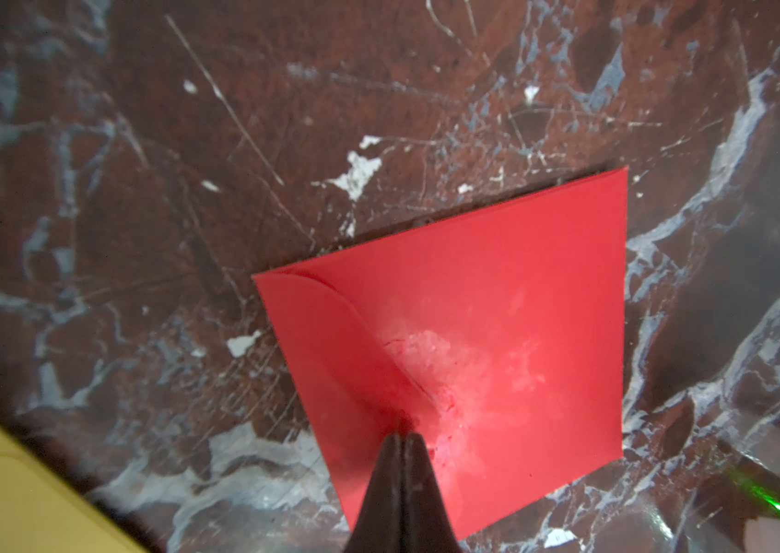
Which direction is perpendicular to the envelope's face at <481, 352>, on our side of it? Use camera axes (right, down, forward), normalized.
[0.22, 0.24, -0.95]
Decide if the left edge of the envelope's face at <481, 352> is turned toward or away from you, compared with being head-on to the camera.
toward
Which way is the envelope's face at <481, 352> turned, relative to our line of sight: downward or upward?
down
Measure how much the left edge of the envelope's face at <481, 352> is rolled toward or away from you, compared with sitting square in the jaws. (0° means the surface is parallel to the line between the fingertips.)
toward by 15 degrees
